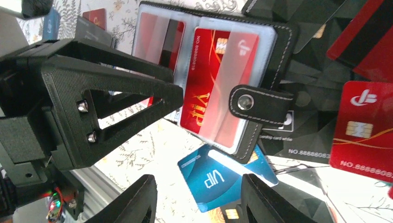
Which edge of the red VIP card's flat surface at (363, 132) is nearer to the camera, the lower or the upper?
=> the upper edge
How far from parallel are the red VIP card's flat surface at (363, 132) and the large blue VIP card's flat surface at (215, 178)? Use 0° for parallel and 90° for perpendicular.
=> 4°
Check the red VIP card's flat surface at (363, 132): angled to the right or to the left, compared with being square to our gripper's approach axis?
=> to the left
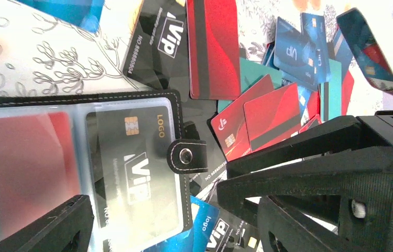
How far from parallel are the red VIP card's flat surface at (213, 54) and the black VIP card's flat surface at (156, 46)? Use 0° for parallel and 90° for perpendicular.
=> 2°
